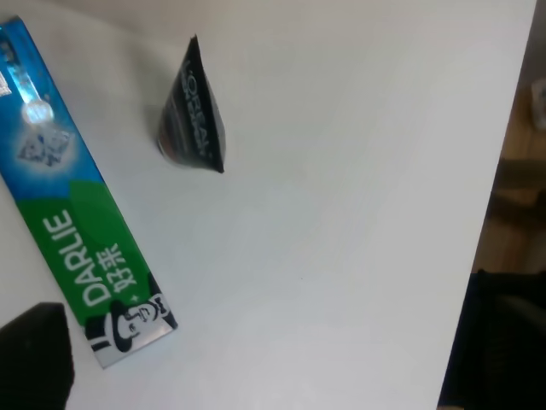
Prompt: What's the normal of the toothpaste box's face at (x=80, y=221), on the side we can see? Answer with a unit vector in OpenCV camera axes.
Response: (0.27, -0.03, -0.96)

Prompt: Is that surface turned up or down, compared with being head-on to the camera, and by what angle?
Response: 0 degrees

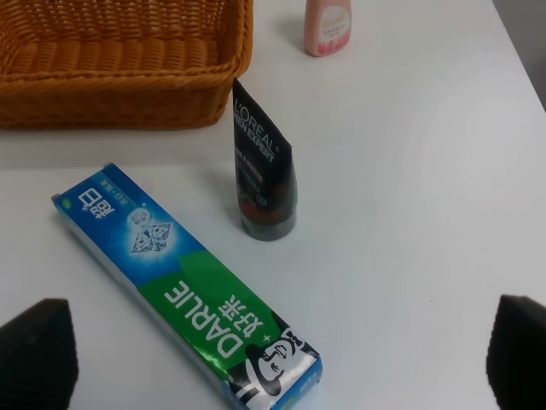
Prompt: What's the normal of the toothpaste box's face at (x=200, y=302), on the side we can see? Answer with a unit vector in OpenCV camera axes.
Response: (-0.01, -0.58, -0.81)

